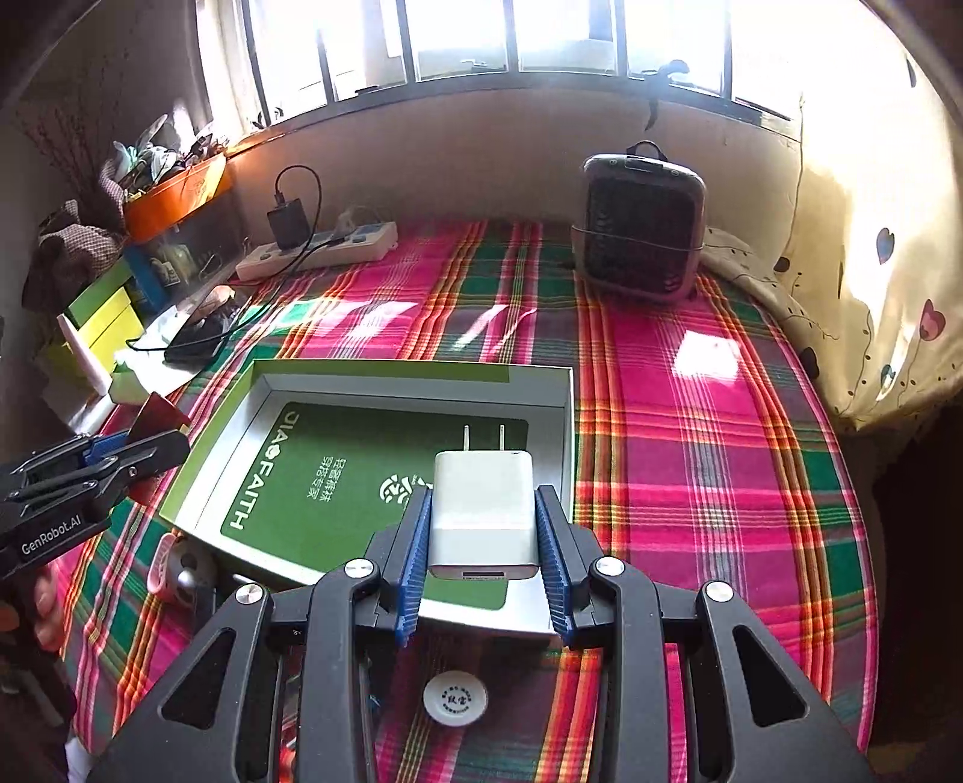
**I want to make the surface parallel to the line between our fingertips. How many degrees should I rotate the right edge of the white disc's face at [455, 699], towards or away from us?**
turn it 6 degrees away from us

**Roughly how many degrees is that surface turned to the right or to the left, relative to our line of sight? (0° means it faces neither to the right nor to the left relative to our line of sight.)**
9 degrees left

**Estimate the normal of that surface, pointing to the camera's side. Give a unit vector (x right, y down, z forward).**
x=-0.09, y=-0.69, z=-0.72

